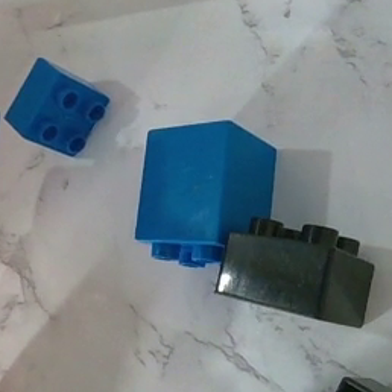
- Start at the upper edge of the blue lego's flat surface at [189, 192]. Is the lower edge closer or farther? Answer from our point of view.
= closer
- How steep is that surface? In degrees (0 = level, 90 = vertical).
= 1 degree
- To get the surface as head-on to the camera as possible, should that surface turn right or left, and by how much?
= turn it right by 34 degrees
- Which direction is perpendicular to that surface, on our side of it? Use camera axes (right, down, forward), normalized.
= (-0.53, -0.24, -0.81)
